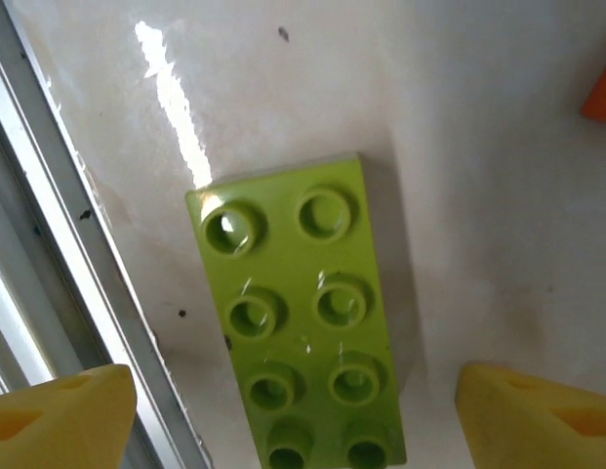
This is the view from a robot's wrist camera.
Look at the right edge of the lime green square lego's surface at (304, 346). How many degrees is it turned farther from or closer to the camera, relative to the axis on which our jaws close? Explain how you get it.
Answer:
Normal (right, down, forward): [-0.09, 0.26, -0.96]
Line between the fingertips: [1.00, 0.00, 0.03]
Result: Closer by 6°.
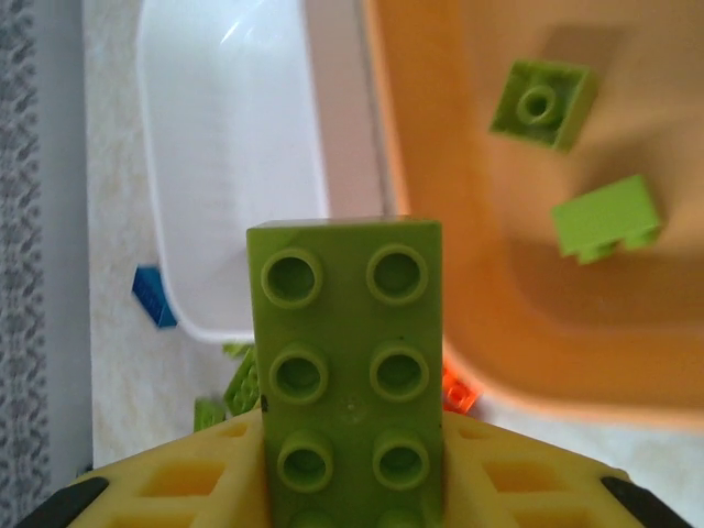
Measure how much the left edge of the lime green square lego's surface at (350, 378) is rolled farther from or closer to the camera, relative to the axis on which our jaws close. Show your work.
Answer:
Normal (right, down, forward): [-0.05, 0.12, -0.99]
Line between the fingertips: [1.00, 0.00, 0.00]
Result: Farther by 3°.
